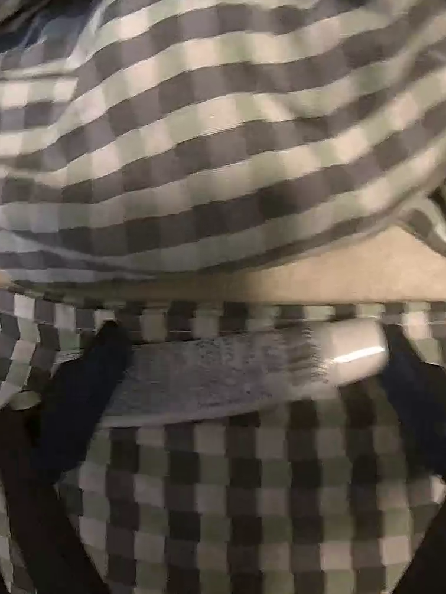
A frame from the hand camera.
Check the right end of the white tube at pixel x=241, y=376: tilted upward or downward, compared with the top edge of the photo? Upward.
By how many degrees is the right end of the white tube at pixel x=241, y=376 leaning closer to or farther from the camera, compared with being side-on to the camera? 7 degrees closer to the camera.
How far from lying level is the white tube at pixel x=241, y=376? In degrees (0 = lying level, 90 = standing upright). 7 degrees.
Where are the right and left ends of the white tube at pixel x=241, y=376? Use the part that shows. x=386, y=342 and x=94, y=395
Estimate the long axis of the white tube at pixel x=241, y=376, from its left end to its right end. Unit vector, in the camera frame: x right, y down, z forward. (0.97, -0.20, -0.12)
